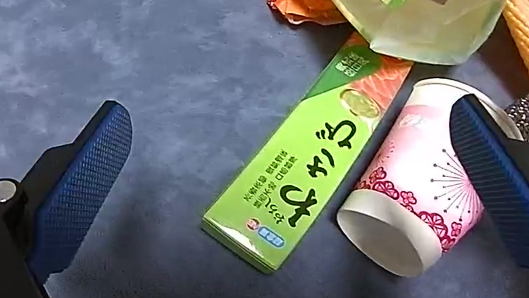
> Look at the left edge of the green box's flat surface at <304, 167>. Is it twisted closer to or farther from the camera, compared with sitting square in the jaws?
closer
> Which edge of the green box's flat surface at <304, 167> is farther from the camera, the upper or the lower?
upper
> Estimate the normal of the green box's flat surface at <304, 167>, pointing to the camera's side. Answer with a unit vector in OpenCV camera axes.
(0.14, -0.35, -0.93)
